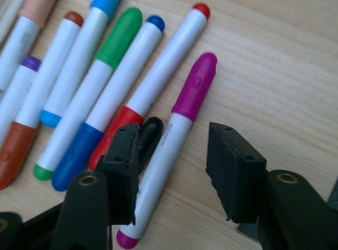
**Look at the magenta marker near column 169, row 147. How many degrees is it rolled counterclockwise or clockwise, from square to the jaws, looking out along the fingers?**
25 deg clockwise.

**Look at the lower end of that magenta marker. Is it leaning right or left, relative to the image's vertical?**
Left.

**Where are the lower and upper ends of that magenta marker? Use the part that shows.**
column 125, row 248 and column 210, row 52

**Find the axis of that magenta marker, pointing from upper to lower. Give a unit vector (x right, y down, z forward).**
x=-0.39, y=0.91, z=-0.12

